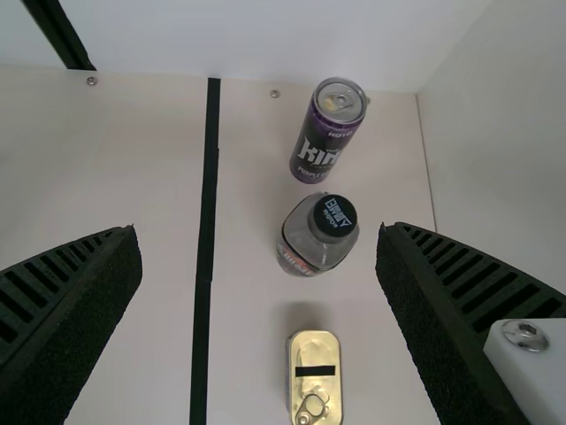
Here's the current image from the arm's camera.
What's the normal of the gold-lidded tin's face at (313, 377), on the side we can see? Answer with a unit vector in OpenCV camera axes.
(0.09, -0.29, -0.95)
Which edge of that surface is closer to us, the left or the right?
Left.
